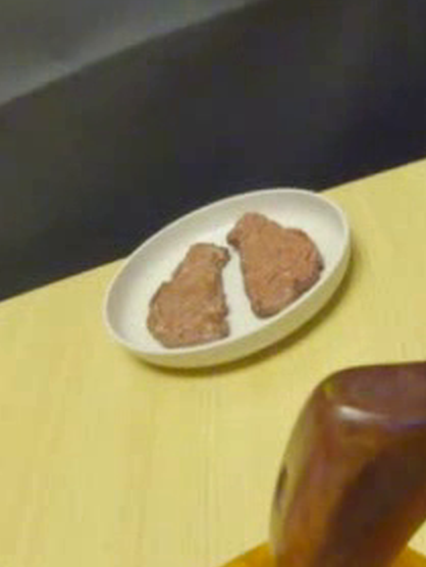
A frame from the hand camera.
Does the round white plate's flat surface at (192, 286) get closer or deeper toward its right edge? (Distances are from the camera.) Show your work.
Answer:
Normal (right, down, forward): x=-0.43, y=-0.72, z=-0.54
Result: Closer
